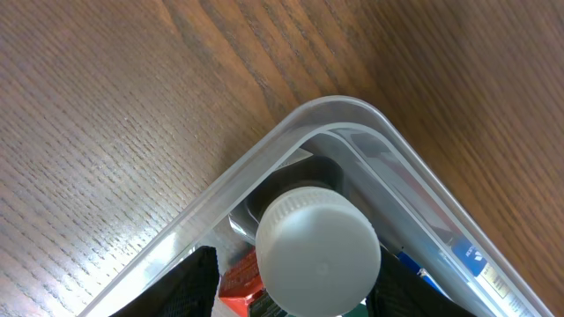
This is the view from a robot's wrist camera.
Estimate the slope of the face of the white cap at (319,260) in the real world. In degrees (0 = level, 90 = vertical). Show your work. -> Normal (right, down, forward): [0.05, 0.07, -1.00]
Up: [0.12, 0.13, -0.98]
Result: 5°
